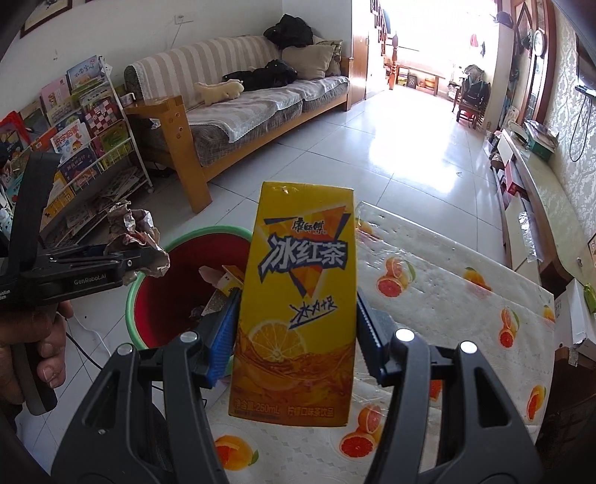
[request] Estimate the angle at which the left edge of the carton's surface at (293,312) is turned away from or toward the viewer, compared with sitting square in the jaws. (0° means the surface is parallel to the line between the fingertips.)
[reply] 1 degree away from the viewer.
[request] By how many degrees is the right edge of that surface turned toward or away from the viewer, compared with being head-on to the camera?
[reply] 1 degree toward the viewer.
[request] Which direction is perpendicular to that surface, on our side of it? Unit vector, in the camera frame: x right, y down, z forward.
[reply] x=0.00, y=-0.43, z=-0.90
